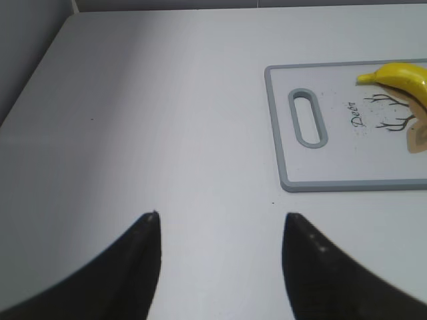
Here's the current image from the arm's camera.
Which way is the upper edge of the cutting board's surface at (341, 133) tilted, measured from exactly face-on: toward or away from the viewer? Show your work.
Normal (right, down, forward): x=-0.04, y=-0.60, z=-0.80
Result: away
